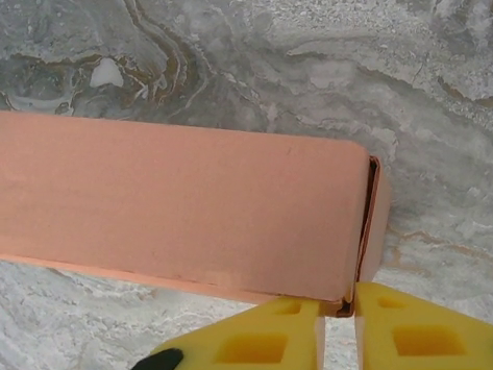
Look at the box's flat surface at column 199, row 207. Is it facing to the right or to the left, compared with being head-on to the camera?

To the left.

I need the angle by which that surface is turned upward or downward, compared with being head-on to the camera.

Upward by 15°.

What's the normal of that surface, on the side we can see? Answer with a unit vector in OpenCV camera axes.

x=-0.39, y=-0.27, z=-0.88

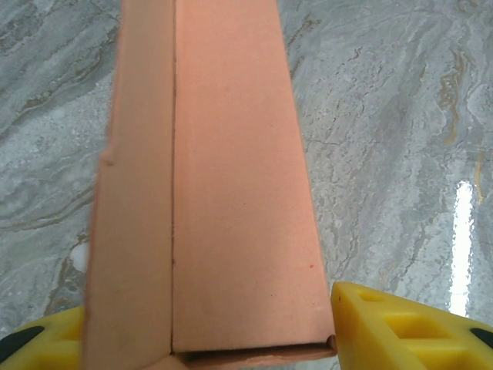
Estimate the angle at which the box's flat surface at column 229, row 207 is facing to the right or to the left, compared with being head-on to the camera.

To the left by 5°.

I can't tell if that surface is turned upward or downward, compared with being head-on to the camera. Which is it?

Upward.

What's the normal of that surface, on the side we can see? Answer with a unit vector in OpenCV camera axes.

x=-0.03, y=-0.37, z=-0.93

